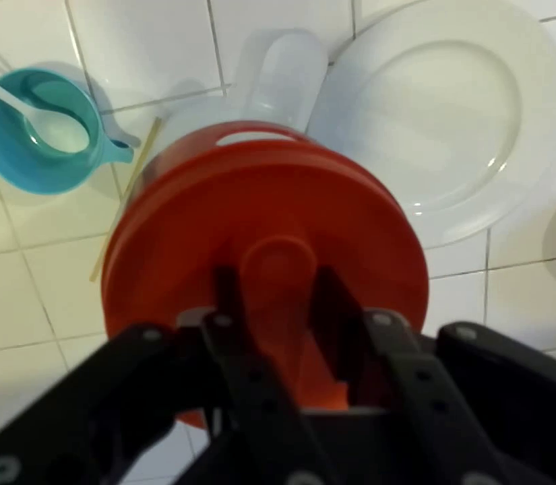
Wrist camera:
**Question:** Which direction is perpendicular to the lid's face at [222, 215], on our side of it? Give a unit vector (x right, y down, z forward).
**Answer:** x=0.24, y=0.36, z=-0.90

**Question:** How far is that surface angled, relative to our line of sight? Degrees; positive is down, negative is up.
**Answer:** 18

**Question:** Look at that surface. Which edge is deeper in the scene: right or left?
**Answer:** The right edge.

